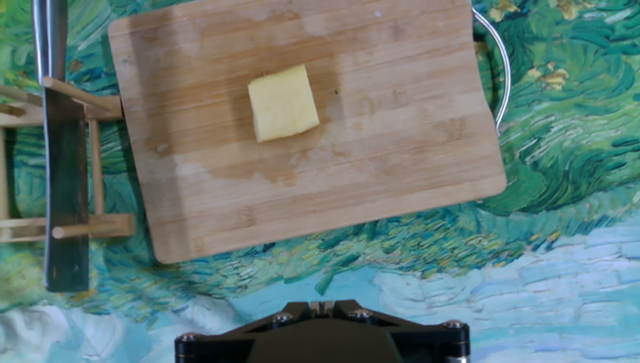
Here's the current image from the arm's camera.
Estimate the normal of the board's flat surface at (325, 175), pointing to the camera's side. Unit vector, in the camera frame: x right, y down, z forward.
x=-0.05, y=-0.01, z=-1.00
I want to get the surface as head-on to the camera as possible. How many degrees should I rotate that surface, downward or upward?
Turn it 1° down
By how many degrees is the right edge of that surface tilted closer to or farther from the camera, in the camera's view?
2° closer
